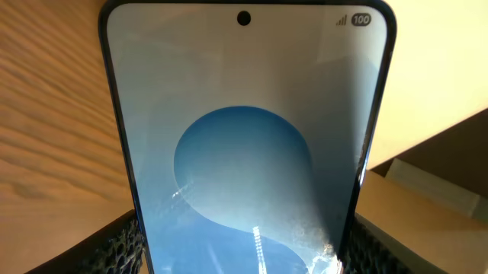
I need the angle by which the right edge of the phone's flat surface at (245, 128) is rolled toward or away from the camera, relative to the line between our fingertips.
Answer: 2° toward
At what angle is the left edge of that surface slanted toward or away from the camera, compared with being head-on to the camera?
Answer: 2° away
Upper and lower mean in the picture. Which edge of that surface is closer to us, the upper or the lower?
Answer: upper
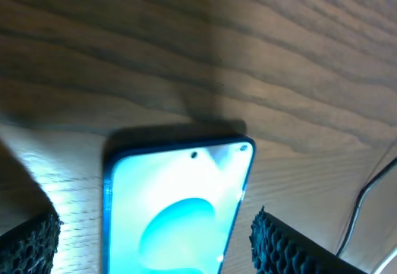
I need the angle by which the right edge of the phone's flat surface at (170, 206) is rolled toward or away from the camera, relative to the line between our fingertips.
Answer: 26° away
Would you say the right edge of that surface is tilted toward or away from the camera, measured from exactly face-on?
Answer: away
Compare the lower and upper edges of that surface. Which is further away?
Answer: lower
